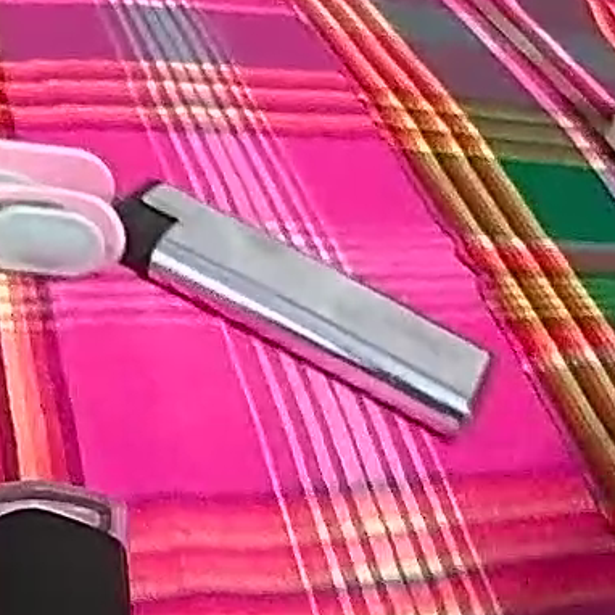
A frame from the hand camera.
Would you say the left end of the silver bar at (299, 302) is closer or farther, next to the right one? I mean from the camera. farther
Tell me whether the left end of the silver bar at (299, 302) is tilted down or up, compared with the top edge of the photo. up
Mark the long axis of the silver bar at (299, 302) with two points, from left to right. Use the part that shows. (119, 207) and (475, 404)
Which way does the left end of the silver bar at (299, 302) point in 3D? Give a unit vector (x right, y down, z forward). (-0.87, -0.47, 0.16)
